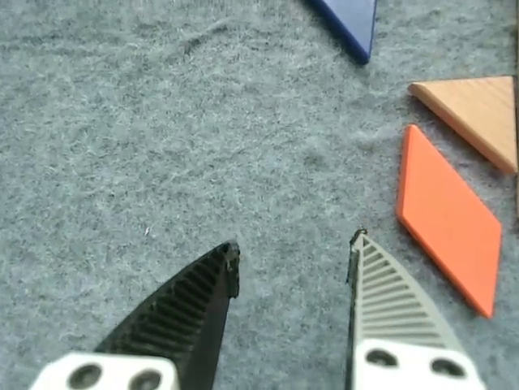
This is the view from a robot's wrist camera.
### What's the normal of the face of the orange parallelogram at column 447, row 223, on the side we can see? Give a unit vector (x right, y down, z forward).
[-0.08, -0.02, -1.00]

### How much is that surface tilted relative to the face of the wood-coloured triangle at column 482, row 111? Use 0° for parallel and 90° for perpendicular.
1 degree

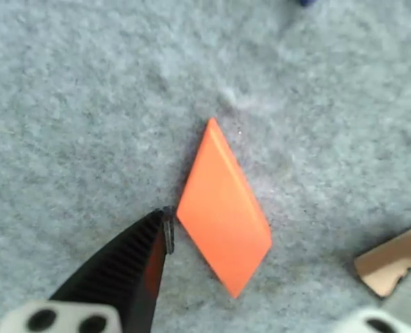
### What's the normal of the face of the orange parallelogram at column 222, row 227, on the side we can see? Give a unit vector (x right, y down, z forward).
[-0.02, 0.46, -0.89]

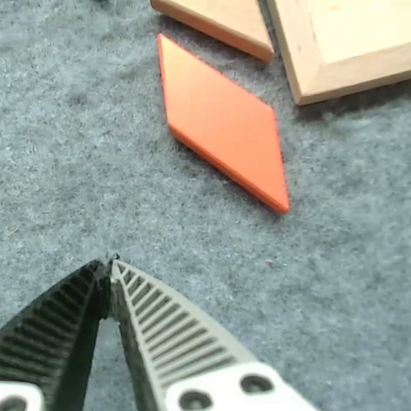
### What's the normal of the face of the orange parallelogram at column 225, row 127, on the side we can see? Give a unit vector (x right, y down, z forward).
[0.05, -0.14, -0.99]

